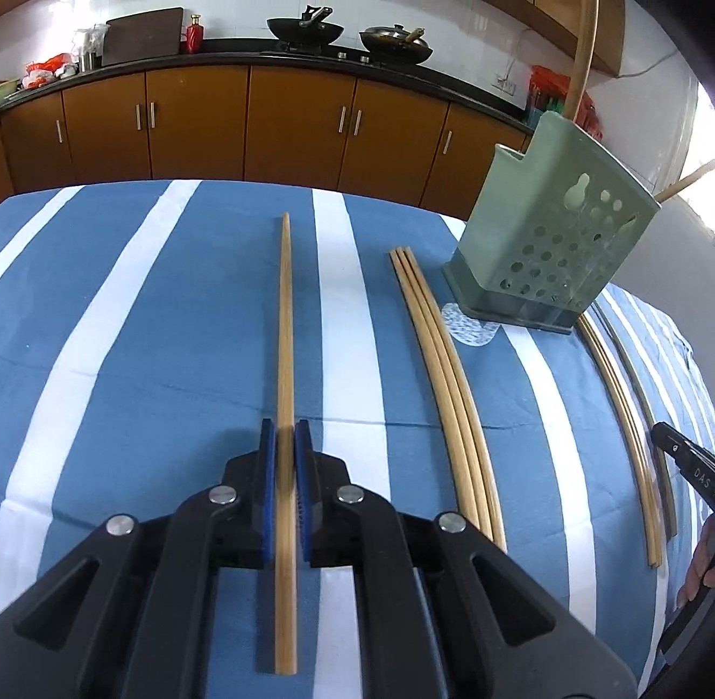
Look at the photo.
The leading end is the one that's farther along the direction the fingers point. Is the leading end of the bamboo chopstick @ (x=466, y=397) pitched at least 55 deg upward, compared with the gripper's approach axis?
No.
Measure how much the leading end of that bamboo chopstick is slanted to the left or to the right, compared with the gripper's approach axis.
0 deg.
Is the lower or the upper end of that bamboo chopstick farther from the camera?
Upper.
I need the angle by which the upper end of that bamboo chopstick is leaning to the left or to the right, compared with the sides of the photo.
17 deg left.
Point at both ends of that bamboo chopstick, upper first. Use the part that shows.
(x=406, y=247) and (x=501, y=553)
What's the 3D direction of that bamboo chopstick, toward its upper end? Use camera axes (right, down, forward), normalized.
x=-0.14, y=-0.78, z=0.61
